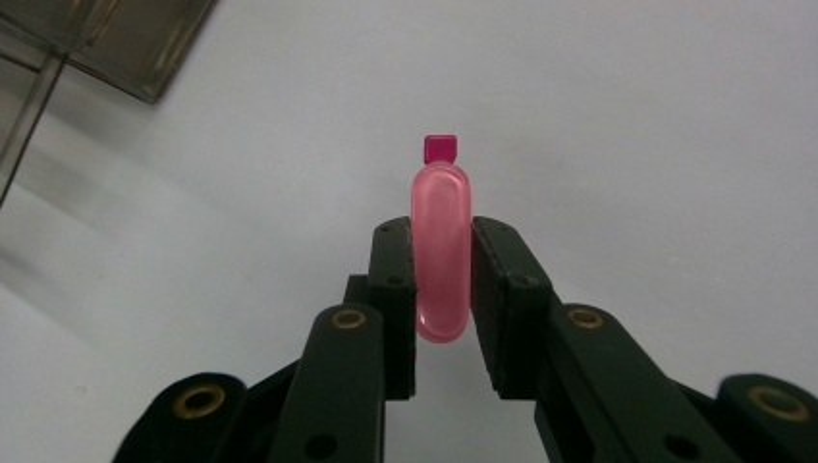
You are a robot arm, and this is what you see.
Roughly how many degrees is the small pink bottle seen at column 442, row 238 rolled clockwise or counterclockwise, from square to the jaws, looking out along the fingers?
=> 3° CCW
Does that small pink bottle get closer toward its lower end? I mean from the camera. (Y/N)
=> N
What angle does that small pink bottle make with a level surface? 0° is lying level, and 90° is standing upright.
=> 16°
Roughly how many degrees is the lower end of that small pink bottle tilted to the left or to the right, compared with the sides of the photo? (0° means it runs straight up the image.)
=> 2° right
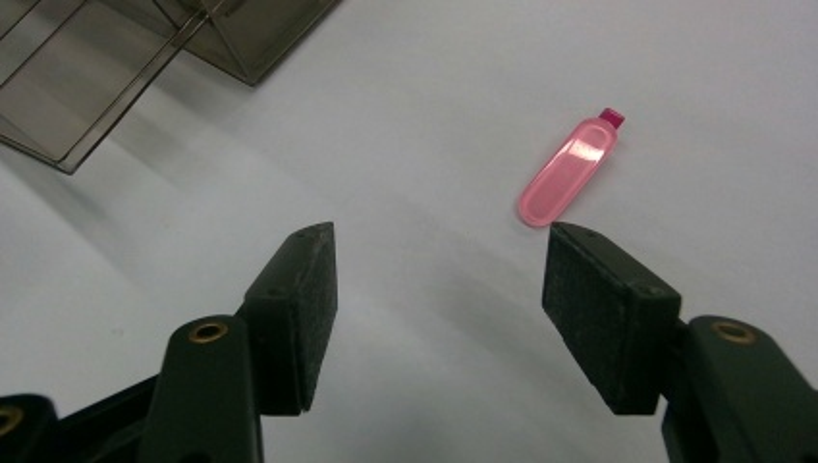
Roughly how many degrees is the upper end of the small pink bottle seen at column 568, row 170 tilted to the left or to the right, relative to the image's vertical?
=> 38° right
